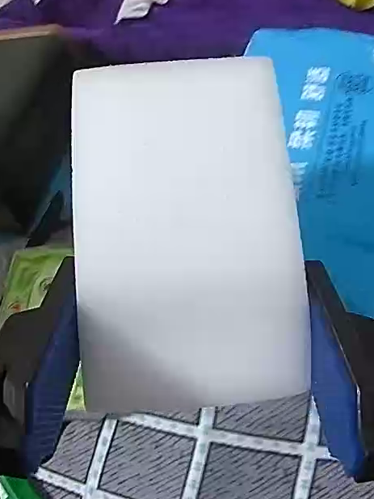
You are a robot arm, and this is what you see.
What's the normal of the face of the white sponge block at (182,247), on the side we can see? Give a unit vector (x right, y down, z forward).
(-0.02, 0.04, -1.00)
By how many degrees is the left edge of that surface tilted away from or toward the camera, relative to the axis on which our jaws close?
0°
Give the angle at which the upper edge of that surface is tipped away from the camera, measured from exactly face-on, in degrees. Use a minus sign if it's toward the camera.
-2
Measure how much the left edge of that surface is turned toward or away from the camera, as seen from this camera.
1° away
